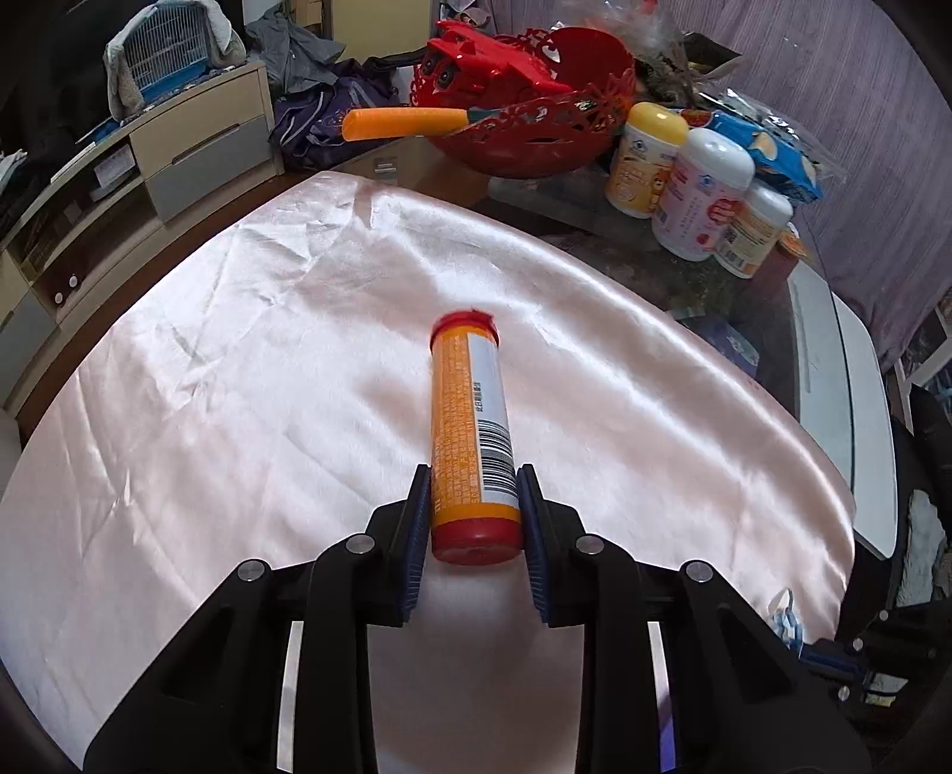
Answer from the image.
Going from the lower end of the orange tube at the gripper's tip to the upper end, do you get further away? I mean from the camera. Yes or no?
Yes.
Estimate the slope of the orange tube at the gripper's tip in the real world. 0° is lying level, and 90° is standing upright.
11 deg.
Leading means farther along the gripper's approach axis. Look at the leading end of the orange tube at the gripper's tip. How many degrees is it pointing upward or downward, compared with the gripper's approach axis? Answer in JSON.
{"direction": "up", "degrees": 33}
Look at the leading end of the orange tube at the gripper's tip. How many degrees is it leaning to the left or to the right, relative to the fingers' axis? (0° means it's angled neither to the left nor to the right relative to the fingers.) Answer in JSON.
{"direction": "left", "degrees": 4}
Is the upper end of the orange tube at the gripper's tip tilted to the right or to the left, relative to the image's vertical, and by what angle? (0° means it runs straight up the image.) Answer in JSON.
{"direction": "left", "degrees": 3}
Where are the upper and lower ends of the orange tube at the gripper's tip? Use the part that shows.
(462,310) and (477,564)
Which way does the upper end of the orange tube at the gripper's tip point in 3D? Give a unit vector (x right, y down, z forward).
x=-0.06, y=-0.75, z=0.66
